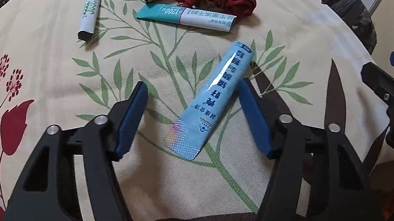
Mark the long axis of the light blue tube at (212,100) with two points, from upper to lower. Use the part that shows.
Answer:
(244,43) and (177,154)
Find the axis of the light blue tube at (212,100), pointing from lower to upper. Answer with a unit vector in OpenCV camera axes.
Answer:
x=0.53, y=-0.85, z=0.06
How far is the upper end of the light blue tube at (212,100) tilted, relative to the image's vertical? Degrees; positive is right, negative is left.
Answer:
31
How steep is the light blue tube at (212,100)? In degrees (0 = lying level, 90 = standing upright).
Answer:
8 degrees
